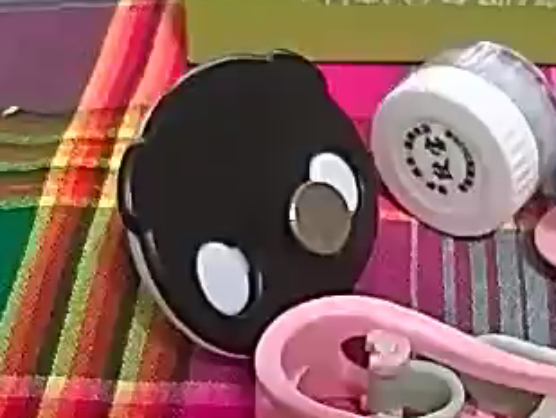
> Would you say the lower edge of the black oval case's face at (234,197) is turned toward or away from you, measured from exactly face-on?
Toward me
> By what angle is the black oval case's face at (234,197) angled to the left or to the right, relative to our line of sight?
24 deg to the right
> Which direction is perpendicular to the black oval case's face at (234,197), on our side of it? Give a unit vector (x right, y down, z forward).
[0.44, -0.16, -0.88]
